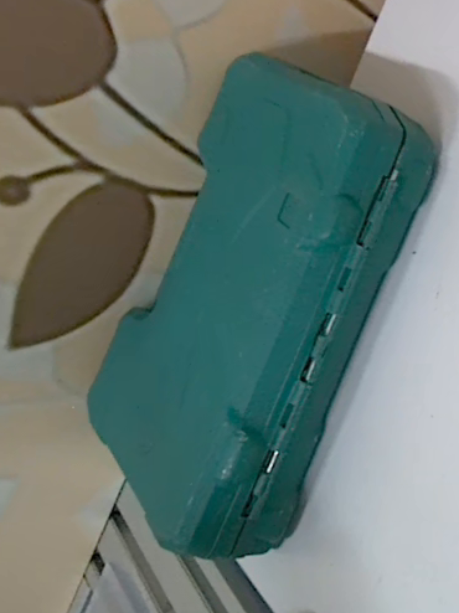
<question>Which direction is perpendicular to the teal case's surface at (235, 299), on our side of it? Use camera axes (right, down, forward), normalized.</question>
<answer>x=-0.87, y=-0.22, z=-0.44</answer>
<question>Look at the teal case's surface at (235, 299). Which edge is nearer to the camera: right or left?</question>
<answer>The right edge</answer>
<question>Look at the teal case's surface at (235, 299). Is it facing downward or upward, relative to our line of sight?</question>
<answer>Upward</answer>
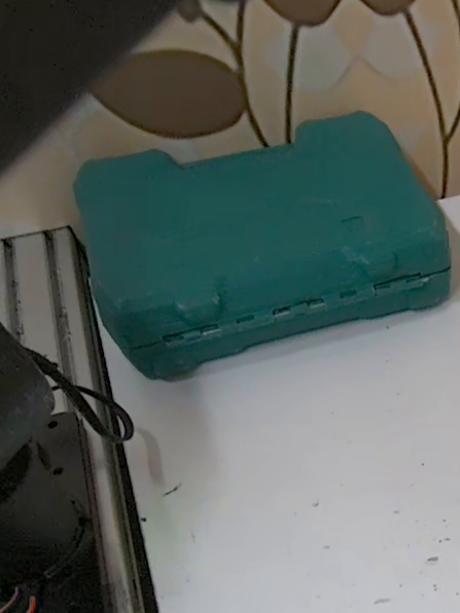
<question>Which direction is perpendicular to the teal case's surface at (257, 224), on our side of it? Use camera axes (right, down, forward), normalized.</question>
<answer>x=-0.24, y=-0.79, z=-0.56</answer>
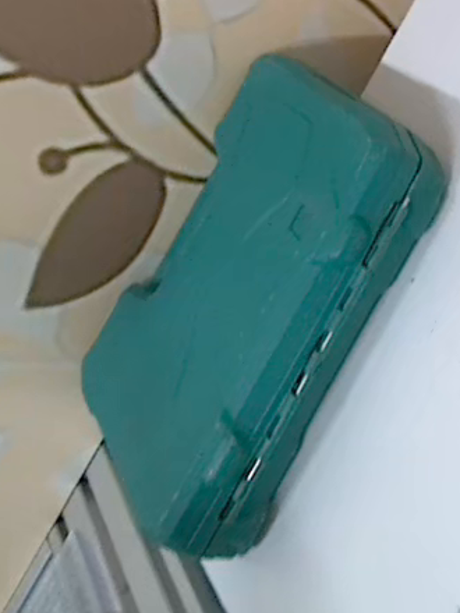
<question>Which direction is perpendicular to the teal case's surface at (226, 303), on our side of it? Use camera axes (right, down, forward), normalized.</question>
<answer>x=-0.79, y=-0.30, z=-0.53</answer>
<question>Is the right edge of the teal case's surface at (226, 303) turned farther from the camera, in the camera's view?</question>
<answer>Nope</answer>
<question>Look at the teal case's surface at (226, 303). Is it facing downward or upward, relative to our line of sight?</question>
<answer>Upward</answer>
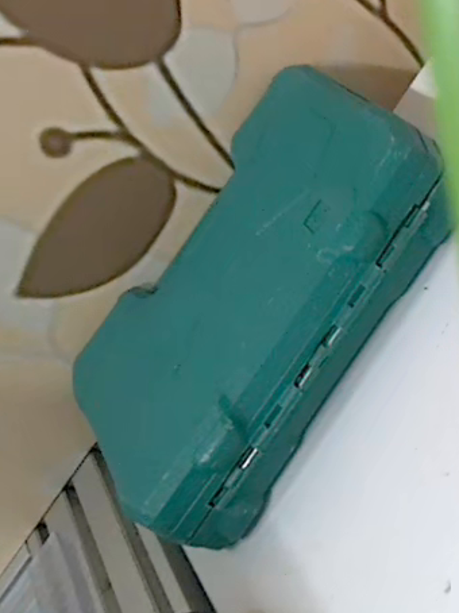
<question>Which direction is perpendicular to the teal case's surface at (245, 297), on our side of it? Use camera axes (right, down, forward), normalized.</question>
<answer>x=-0.77, y=-0.43, z=-0.47</answer>
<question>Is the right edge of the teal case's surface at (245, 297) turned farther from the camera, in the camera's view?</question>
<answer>Nope</answer>
